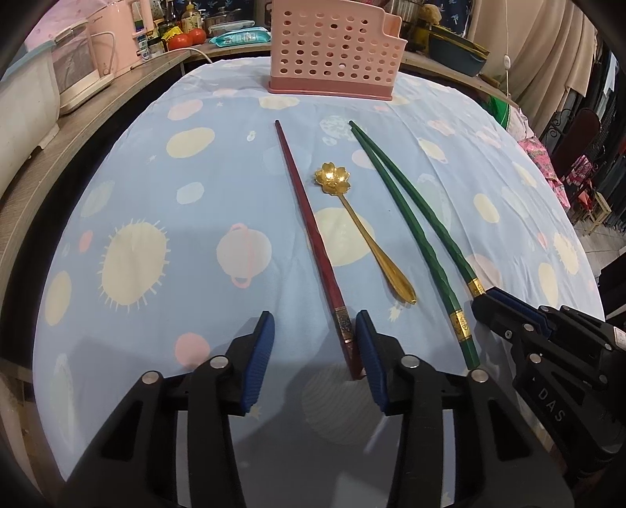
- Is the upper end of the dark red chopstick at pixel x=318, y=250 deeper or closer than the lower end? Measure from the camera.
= Deeper
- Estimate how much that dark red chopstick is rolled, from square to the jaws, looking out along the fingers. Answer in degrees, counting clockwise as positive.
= -21
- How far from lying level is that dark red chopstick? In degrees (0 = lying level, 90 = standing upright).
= 0 degrees
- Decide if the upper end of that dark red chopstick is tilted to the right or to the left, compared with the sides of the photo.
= Left
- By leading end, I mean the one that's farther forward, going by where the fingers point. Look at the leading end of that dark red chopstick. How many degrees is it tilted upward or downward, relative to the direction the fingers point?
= Up by 45 degrees
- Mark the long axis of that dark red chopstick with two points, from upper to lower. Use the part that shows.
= x=276, y=120 and x=359, y=379
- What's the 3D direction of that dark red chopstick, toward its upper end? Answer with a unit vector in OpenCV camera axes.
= [-0.26, -0.85, 0.47]
